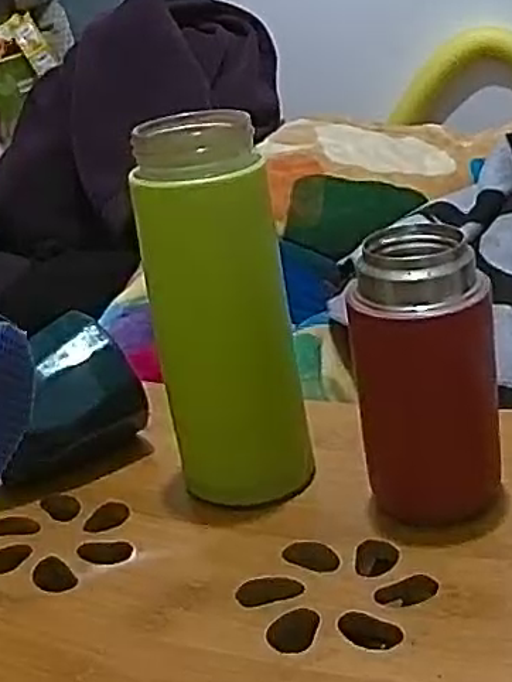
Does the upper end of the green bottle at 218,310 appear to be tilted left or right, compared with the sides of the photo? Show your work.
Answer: Ends: upper 188,113; lower 256,505
Result: Left.
